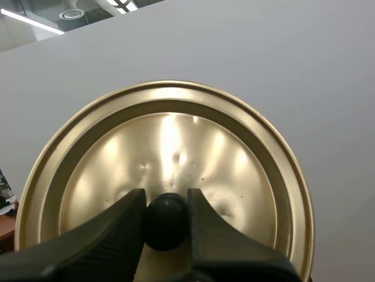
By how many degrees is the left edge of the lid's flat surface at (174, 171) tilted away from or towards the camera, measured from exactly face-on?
away by 4°
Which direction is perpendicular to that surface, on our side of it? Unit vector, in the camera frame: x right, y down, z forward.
[-0.02, -0.19, -0.98]
